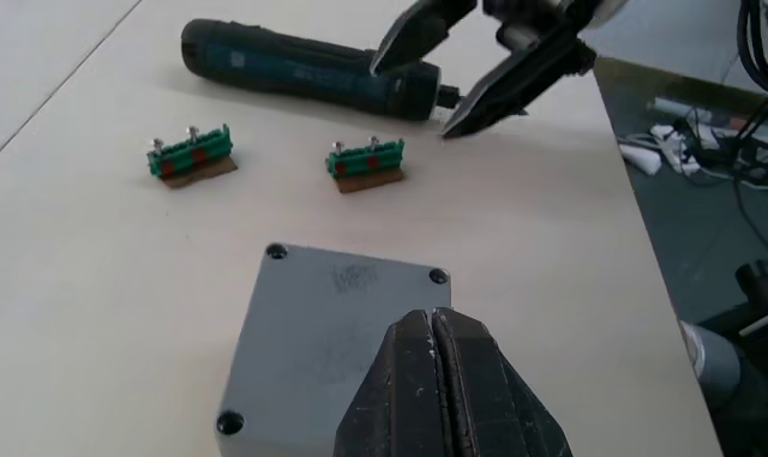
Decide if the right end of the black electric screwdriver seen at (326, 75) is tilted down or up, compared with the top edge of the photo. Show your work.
Ends: right (458, 106); left (181, 42)
Result: down
